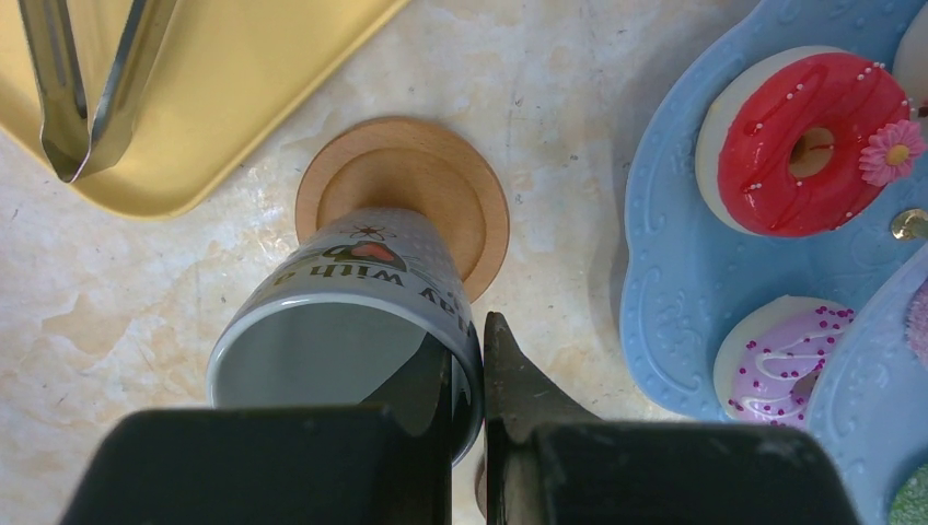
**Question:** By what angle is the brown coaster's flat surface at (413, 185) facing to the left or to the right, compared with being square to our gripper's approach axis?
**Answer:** 0°

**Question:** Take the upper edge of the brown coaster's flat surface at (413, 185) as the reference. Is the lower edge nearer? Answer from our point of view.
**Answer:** no

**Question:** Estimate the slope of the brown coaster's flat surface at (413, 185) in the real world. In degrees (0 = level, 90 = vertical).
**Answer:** 2°

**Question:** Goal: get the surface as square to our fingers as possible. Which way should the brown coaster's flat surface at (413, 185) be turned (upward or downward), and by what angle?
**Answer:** turn it down by 29°

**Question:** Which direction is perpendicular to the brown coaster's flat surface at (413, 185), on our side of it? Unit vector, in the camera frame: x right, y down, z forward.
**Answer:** (-0.01, 0.36, -0.93)

